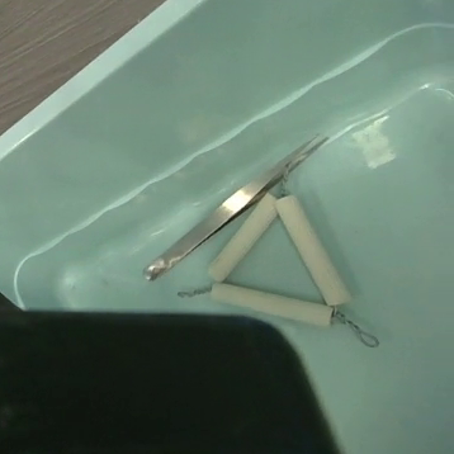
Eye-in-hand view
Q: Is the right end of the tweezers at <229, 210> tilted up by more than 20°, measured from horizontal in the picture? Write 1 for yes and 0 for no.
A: 1
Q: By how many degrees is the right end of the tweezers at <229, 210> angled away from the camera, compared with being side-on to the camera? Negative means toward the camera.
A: -14
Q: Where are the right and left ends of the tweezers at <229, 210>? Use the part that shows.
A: <324, 135> and <145, 277>
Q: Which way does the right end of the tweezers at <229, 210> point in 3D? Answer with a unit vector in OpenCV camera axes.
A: [0.72, -0.64, -0.25]
